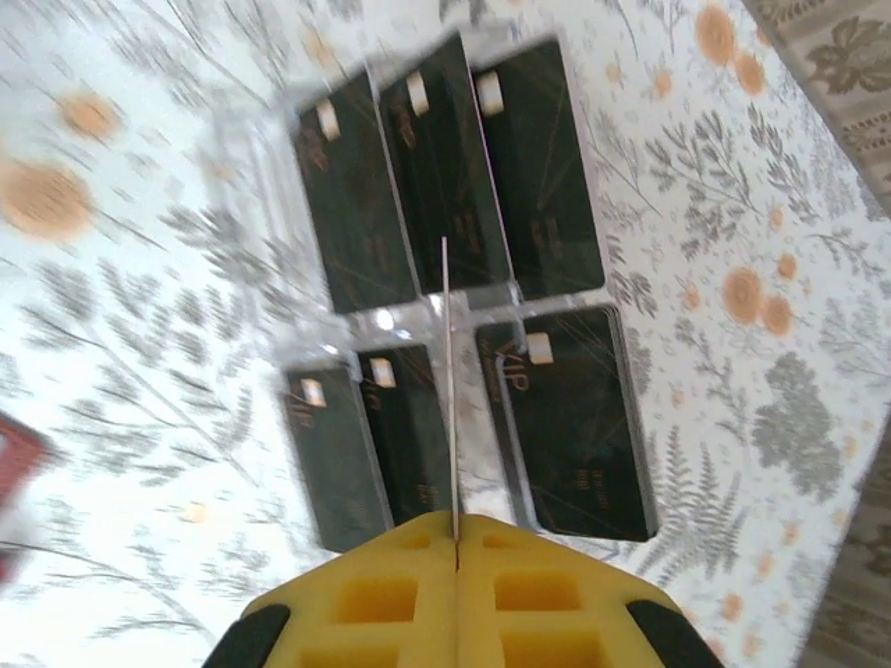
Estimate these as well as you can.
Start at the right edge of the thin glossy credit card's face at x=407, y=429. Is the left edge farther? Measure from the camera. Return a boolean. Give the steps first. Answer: Normal (right, down, forward): (-0.45, 0.16, -0.88)
Result: True
